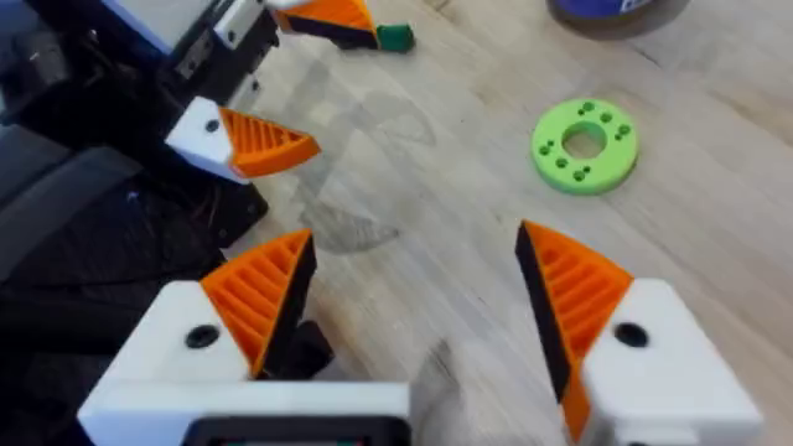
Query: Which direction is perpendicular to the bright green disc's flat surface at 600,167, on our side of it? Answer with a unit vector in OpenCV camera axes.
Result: x=-0.30, y=-0.30, z=-0.91
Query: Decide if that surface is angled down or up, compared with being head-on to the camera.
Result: up
